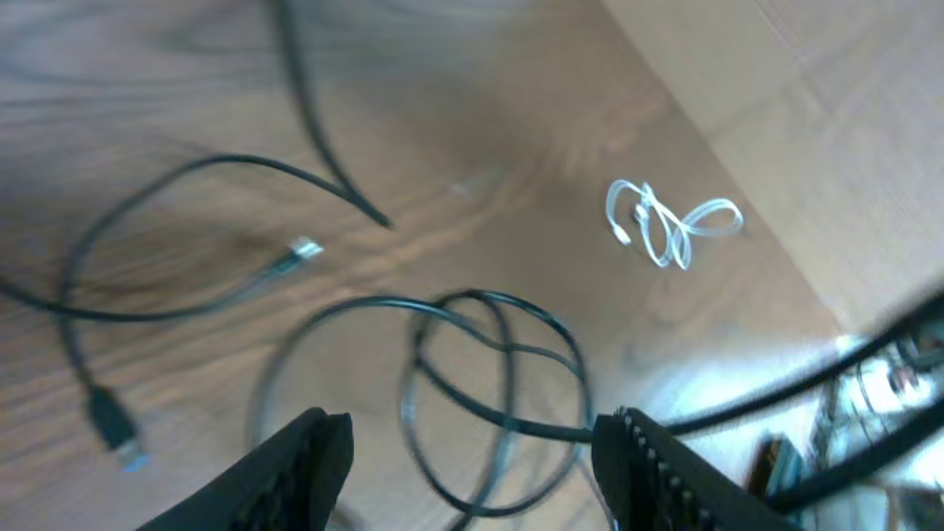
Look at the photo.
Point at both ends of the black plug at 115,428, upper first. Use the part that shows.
91,388 and 139,468
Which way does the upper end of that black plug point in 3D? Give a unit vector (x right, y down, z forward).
x=-0.55, y=-0.83, z=0.06
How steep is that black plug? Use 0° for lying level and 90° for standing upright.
0°.
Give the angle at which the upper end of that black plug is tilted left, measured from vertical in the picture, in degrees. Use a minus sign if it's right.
31
